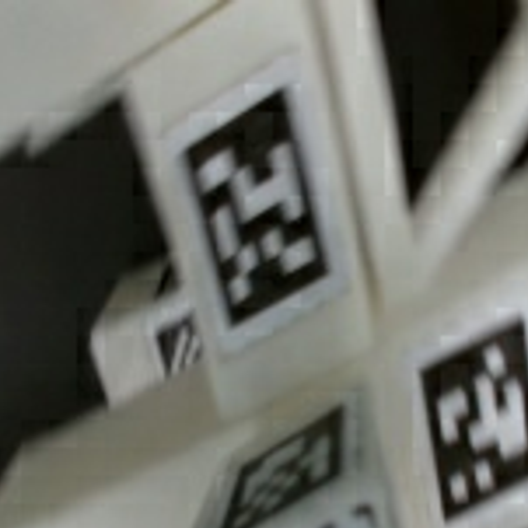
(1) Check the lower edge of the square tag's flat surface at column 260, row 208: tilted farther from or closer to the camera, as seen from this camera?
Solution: farther from the camera
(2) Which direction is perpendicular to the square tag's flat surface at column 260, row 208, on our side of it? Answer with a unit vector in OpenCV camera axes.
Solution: x=-0.12, y=0.30, z=-0.95
